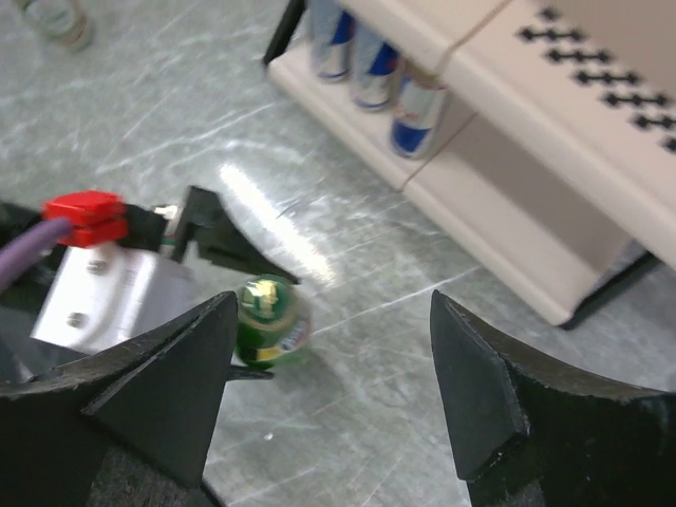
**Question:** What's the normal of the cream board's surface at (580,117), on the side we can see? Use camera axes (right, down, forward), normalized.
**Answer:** x=0.01, y=-0.26, z=-0.97

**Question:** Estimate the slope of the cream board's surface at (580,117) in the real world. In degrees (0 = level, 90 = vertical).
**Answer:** 0 degrees

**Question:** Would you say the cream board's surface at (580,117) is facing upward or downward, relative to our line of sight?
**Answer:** Up

